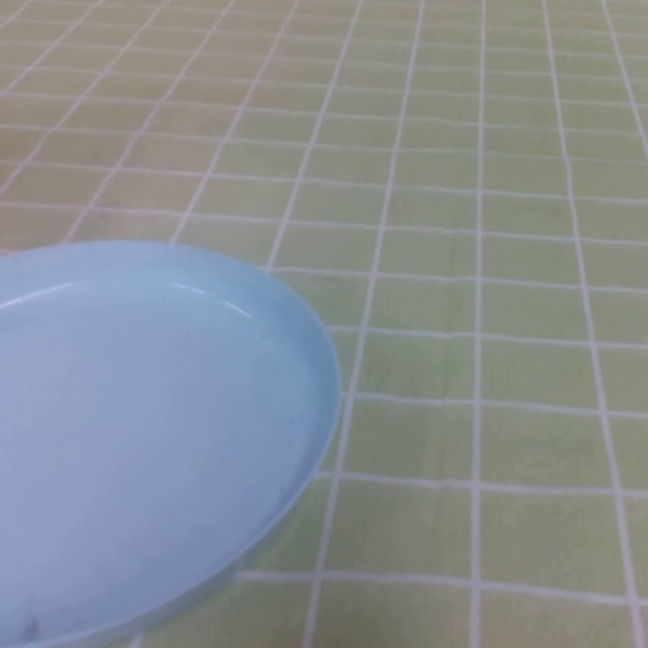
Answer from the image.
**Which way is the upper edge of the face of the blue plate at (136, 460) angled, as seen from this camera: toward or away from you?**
Away from me.

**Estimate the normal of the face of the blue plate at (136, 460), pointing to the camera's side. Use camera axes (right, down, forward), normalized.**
[-0.05, -0.77, -0.64]

